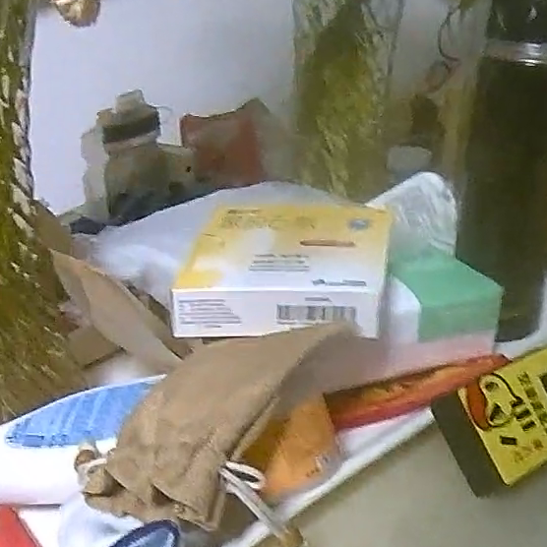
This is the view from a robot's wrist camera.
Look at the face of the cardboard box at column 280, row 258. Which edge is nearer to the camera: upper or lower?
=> lower
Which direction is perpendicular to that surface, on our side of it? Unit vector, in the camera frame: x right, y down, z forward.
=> [-0.02, -0.87, -0.49]
